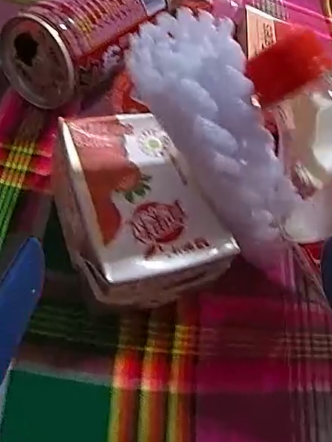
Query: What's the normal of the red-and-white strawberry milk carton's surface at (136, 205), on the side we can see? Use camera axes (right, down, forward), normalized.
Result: [0.30, -0.54, -0.79]
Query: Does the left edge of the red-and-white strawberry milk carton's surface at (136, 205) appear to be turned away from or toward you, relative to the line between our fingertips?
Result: toward
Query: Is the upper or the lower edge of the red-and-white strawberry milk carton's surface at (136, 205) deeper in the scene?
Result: upper
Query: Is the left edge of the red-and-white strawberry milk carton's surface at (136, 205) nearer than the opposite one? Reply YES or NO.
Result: YES
